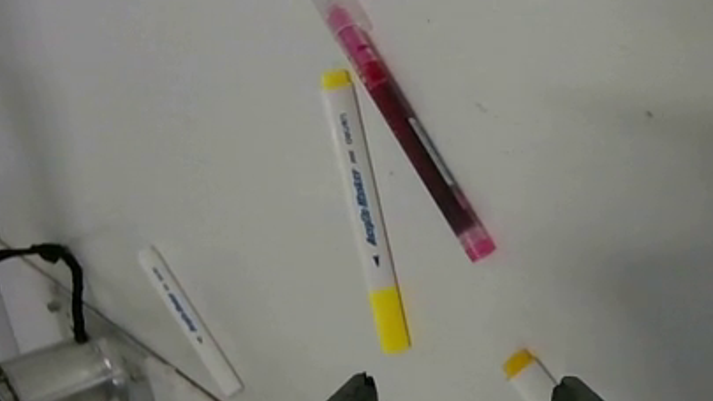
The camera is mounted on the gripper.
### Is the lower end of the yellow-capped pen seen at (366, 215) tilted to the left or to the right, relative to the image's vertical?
To the right.

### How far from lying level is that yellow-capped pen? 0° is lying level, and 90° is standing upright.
1 degree.

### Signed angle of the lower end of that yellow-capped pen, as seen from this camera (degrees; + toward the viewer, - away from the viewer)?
-9

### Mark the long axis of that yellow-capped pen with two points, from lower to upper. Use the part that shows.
(398, 353) and (332, 71)

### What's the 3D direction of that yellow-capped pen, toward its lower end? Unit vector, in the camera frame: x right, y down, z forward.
x=0.22, y=0.97, z=0.13

